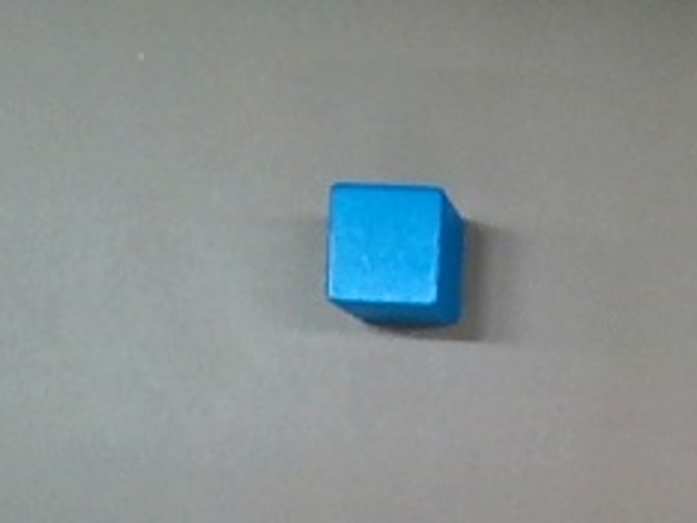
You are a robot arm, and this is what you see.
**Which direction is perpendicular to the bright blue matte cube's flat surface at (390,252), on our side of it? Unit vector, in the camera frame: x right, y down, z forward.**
x=-0.26, y=-0.18, z=-0.95

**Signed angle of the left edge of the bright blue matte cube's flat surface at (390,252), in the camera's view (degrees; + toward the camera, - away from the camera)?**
-13

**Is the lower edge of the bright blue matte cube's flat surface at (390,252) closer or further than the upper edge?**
closer

